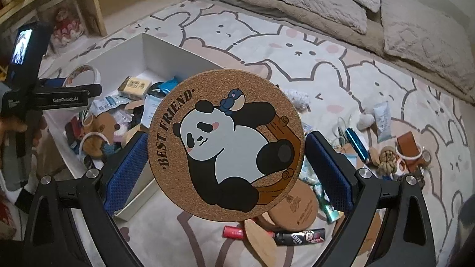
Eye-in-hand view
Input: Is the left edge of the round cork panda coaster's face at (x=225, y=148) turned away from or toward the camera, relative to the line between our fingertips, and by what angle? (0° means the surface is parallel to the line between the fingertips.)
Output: 1° toward
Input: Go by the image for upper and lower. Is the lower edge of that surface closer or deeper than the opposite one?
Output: deeper
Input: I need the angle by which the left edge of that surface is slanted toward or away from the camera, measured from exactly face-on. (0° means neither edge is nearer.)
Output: 0°
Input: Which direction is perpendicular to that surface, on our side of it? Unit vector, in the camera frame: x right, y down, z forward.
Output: (0.07, 0.08, -0.99)
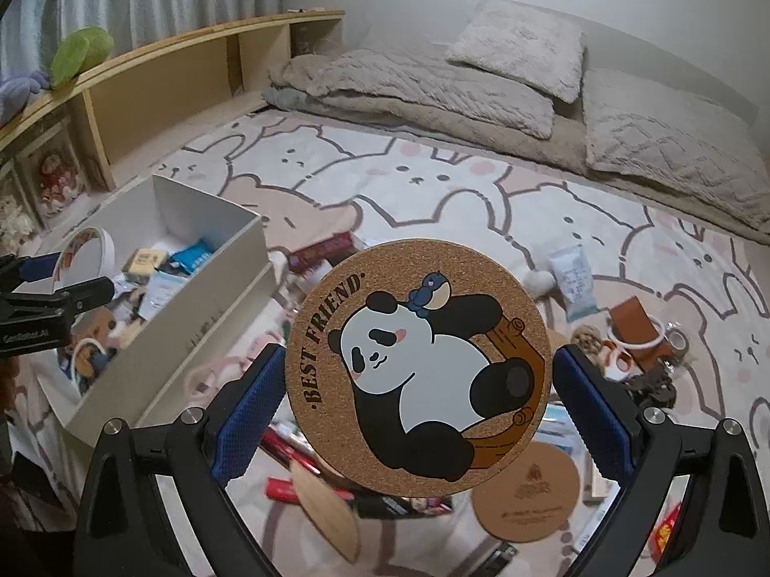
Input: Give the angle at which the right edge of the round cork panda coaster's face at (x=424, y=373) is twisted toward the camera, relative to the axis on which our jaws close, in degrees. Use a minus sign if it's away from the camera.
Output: -3
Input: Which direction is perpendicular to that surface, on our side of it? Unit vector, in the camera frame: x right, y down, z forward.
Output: (-0.06, -0.21, -0.98)
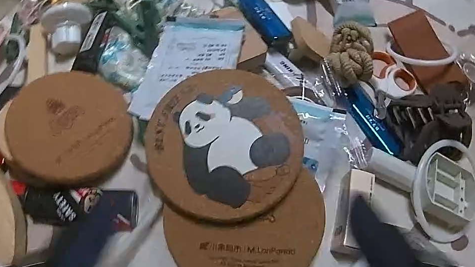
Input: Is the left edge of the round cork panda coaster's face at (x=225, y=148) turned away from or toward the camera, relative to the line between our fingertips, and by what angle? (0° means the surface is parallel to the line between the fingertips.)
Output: 2° away
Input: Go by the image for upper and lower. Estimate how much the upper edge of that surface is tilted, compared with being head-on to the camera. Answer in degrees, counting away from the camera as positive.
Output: 16
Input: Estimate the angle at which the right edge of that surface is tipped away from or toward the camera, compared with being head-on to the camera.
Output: 3° toward
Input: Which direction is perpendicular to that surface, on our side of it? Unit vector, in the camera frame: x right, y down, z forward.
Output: (-0.01, -0.32, -0.95)
